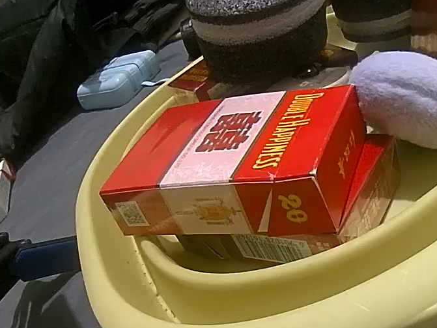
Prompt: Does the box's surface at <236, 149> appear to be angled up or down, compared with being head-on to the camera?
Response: up

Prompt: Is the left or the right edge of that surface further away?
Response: the left edge

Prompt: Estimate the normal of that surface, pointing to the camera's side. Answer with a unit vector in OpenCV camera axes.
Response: [-0.36, -0.78, -0.51]

